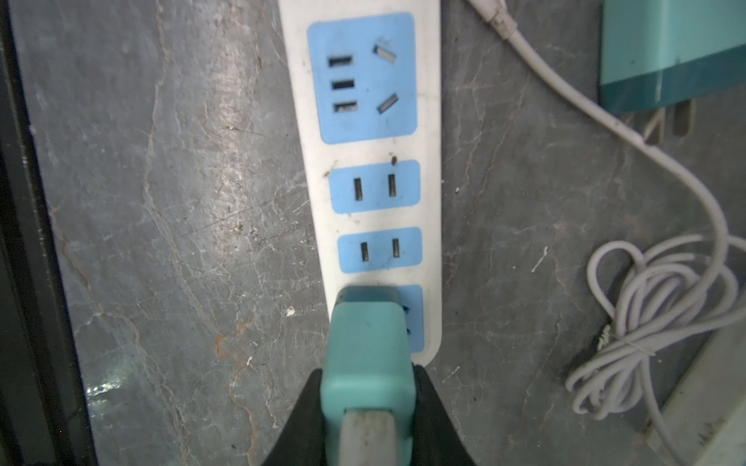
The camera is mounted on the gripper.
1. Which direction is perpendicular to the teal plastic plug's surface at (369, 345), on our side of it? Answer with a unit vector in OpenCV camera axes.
x=0.04, y=-0.89, z=-0.45
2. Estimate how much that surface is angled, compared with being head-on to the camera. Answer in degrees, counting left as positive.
-3
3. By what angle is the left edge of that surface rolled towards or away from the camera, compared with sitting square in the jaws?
1° towards
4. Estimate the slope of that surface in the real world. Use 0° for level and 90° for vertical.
82°
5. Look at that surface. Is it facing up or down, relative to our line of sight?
Up
